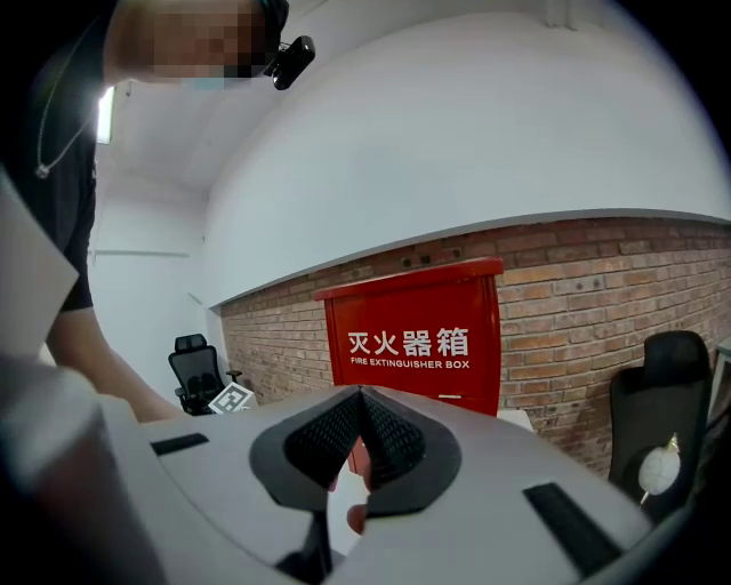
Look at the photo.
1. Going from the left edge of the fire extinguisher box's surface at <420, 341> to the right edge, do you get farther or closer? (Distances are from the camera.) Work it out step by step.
Normal (right, down, forward): x=-0.49, y=0.03, z=-0.87
Result: Closer
